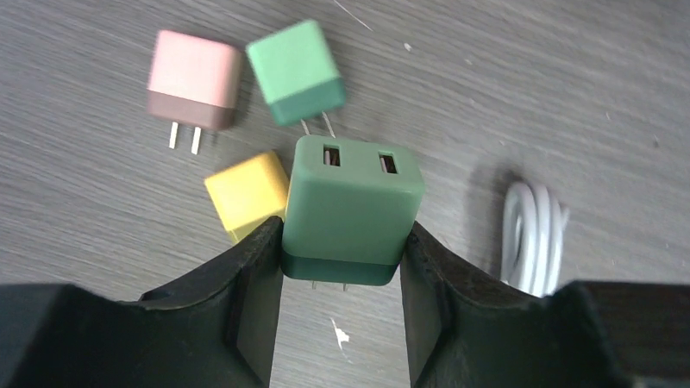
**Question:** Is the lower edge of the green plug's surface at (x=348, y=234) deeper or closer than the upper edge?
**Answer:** deeper

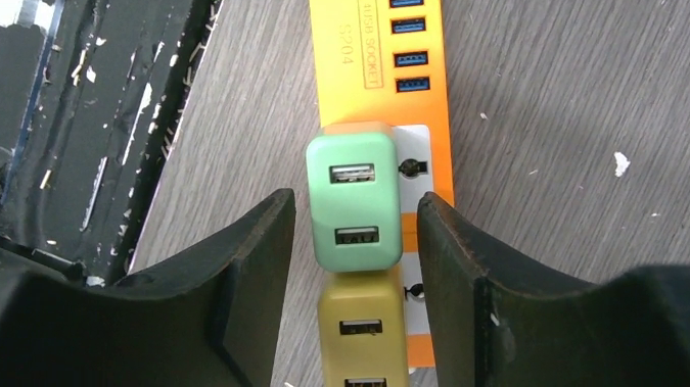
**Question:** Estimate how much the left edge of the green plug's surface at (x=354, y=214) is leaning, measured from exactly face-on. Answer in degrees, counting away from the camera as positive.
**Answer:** 6

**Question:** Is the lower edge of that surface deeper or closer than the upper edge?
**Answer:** deeper

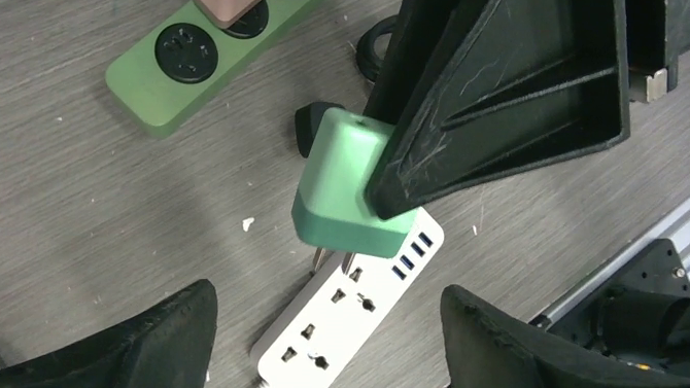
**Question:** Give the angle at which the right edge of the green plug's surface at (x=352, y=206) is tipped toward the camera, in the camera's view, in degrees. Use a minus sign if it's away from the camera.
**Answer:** -14

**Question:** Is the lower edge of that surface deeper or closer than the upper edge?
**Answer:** deeper

